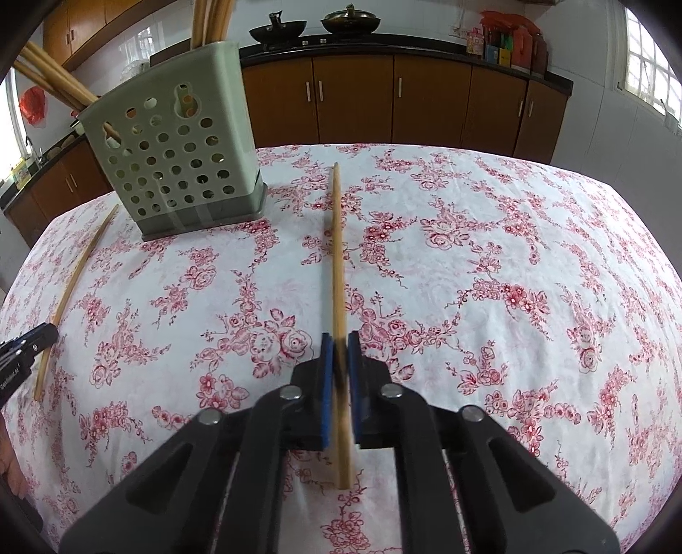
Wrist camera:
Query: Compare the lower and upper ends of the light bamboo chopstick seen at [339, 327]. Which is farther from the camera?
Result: upper
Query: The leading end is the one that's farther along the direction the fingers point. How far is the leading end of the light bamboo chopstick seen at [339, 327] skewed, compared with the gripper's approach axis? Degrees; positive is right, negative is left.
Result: -2
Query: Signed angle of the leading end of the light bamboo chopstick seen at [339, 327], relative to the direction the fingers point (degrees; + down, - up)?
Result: -36
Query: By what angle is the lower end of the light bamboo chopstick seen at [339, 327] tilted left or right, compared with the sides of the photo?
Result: 1 deg right
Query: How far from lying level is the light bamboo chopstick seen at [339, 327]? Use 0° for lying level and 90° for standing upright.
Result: 0 deg
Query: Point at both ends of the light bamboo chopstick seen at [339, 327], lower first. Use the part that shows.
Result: [344, 489] and [335, 163]
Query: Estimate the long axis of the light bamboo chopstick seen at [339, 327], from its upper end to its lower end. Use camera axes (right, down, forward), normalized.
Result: x=0.03, y=0.77, z=-0.64
